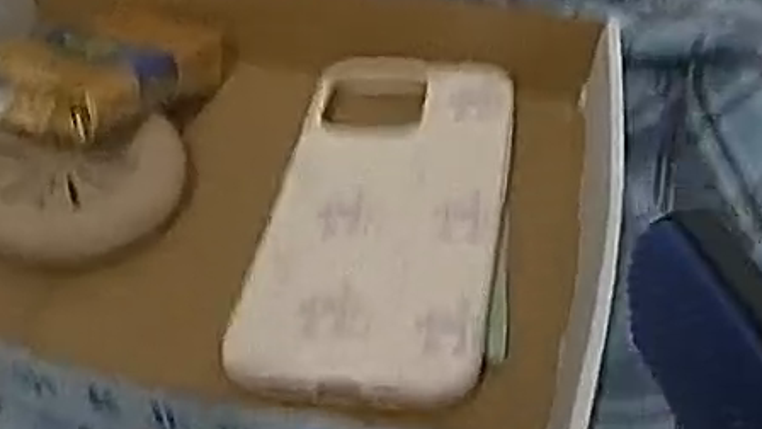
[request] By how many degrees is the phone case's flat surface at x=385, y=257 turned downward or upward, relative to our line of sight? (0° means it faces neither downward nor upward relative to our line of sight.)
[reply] 44° upward
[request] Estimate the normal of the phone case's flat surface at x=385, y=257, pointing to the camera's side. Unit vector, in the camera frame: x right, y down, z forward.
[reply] [-0.07, -0.72, -0.69]
